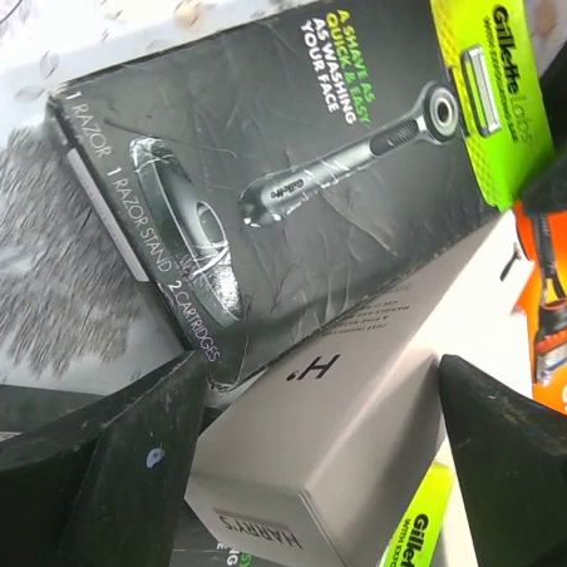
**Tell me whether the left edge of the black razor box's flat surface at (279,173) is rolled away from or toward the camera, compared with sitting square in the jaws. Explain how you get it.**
Normal (right, down, forward): x=0.43, y=0.06, z=-0.90
Line between the fingertips: x=1.00, y=0.00, z=-0.09
Result: toward

